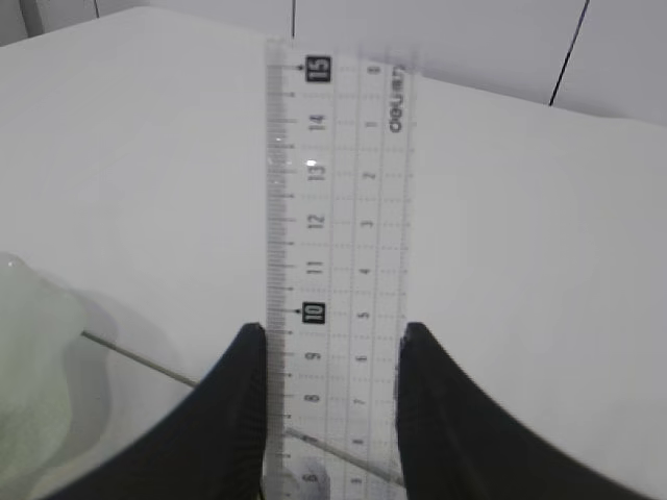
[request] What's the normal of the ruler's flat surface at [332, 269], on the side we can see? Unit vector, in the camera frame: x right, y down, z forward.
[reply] [-0.03, 0.26, -0.97]
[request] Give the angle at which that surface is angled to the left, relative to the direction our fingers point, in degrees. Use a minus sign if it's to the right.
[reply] 3
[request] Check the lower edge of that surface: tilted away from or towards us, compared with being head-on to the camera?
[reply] away
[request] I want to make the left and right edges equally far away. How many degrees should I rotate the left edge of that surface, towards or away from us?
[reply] turn it towards us by 2 deg
